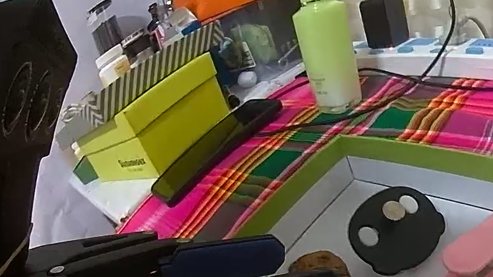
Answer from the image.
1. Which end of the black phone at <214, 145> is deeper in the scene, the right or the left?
right
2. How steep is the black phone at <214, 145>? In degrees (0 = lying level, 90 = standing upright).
4°
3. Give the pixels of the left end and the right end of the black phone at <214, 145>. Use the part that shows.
<157, 200> and <277, 96>
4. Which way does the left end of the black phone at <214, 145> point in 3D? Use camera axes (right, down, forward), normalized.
x=-0.75, y=0.58, z=-0.32
